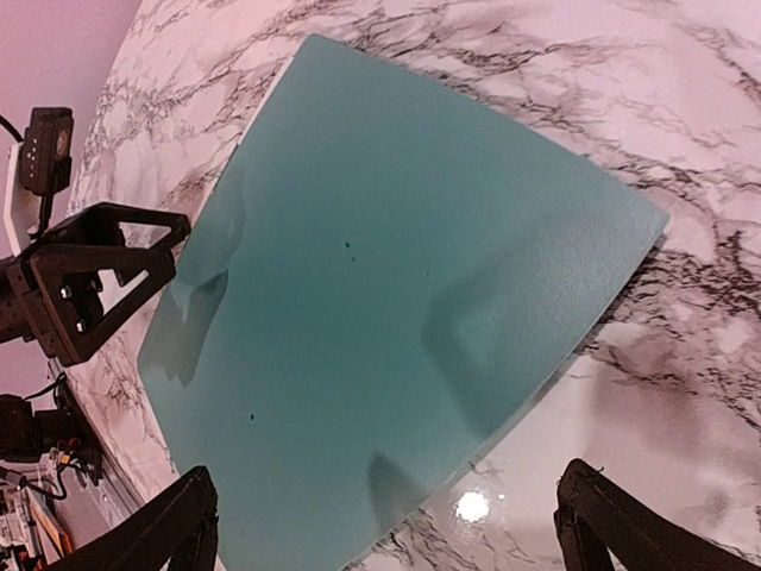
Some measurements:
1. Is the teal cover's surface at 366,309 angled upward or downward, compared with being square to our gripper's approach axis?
up
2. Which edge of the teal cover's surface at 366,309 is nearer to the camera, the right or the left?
right
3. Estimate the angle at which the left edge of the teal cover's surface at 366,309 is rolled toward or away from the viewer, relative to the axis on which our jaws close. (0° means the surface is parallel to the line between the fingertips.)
32 degrees away
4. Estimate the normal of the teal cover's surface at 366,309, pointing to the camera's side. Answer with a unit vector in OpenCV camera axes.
x=-0.54, y=-0.09, z=-0.84
